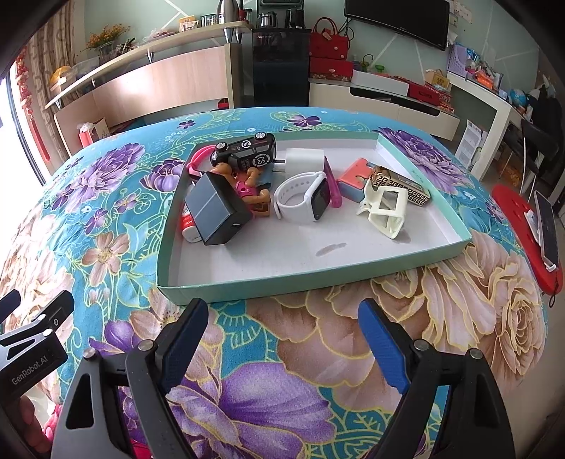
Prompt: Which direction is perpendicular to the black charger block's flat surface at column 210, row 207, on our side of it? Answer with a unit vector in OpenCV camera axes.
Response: [-0.45, -0.03, -0.89]

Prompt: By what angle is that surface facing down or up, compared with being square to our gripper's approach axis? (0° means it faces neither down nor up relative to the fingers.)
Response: 13 degrees up

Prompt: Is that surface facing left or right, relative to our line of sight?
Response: left

